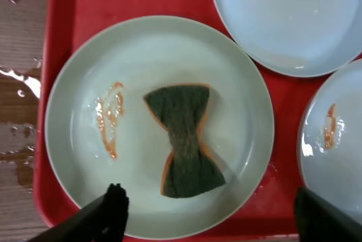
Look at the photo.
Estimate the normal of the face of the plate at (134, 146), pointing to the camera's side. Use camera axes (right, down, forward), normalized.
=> [0.06, 0.01, -1.00]
